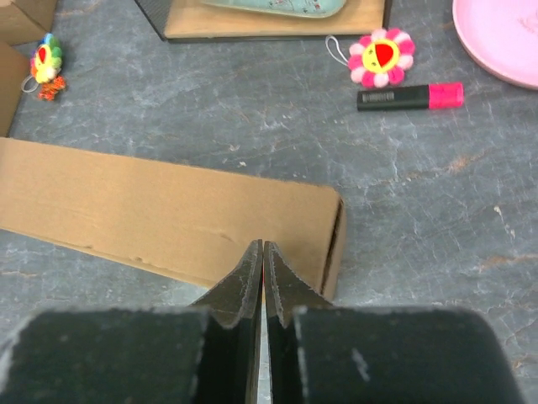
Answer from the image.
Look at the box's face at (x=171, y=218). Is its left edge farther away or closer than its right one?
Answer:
farther away
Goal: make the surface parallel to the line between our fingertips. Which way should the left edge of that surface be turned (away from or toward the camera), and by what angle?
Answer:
turn it toward the camera by 13 deg
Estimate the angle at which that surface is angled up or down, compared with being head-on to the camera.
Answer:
up by 20 deg
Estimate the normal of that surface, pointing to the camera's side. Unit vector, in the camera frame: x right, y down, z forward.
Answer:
x=-0.21, y=-0.34, z=-0.91
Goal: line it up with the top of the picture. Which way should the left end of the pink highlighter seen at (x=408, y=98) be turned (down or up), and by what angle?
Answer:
turn it up by 3 deg
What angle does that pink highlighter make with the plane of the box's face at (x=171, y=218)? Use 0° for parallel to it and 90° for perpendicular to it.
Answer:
2 deg
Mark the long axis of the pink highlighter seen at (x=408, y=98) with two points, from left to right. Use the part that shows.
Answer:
(x=357, y=101) and (x=464, y=95)
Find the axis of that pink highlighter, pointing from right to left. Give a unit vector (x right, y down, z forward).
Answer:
x=-0.96, y=-0.02, z=0.27
